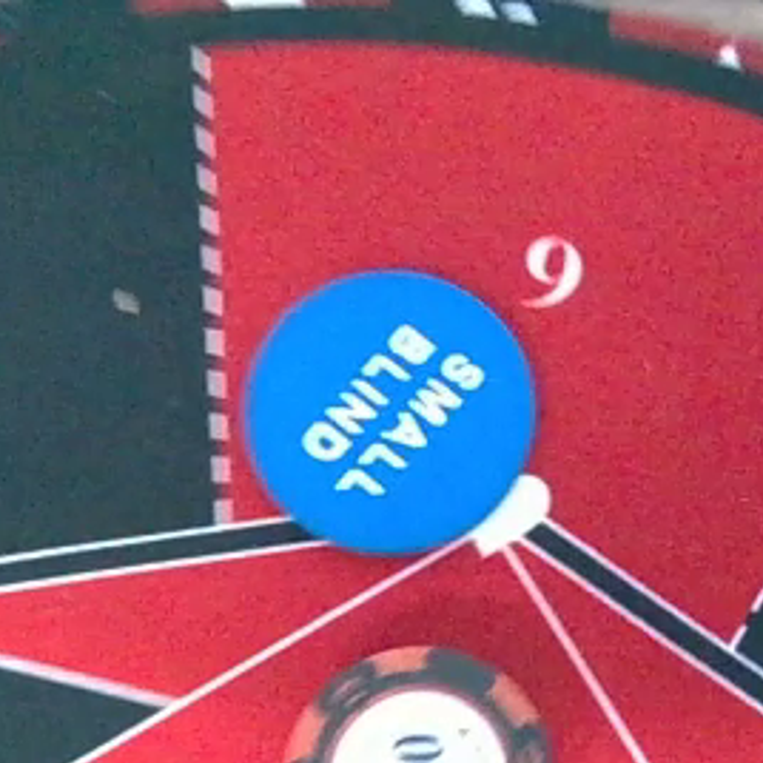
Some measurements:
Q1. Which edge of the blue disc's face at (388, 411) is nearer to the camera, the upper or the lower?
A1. lower

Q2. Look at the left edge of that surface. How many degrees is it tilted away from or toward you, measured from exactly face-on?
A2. 2 degrees away

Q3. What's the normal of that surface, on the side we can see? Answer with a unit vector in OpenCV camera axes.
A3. (-0.04, -0.38, -0.92)

